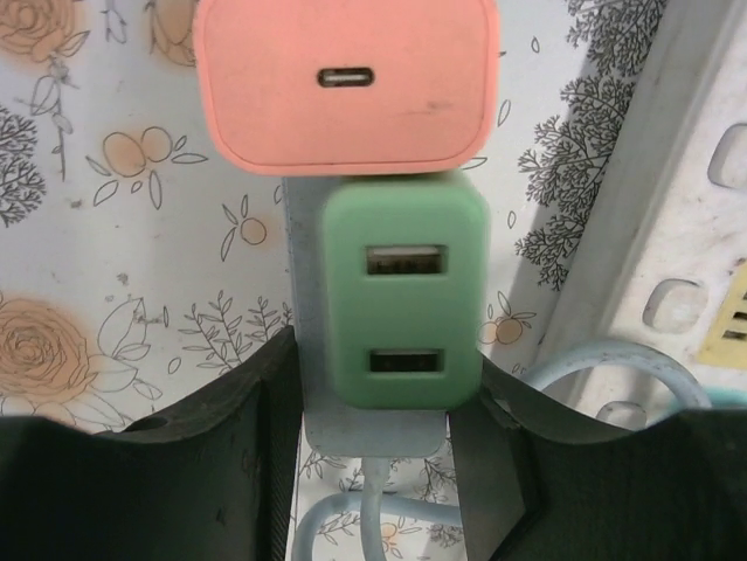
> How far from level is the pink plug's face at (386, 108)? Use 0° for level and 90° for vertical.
5 deg.
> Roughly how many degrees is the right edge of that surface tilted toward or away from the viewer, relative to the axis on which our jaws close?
0 deg.
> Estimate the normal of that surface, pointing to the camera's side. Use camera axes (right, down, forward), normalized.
(-0.01, 0.36, -0.93)
